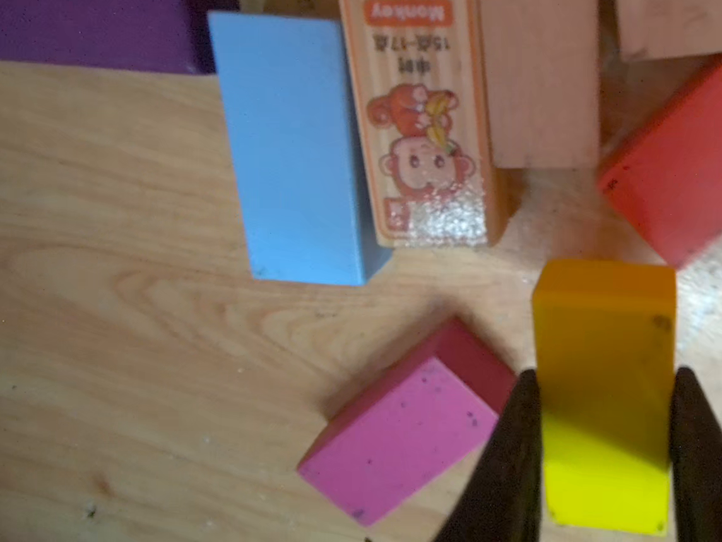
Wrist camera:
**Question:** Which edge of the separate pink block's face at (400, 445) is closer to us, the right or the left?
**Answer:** Right.

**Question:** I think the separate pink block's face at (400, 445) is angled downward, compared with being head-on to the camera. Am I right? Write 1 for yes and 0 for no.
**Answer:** 1

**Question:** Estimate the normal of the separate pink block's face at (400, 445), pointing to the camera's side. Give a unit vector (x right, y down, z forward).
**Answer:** (-0.47, 0.49, -0.74)

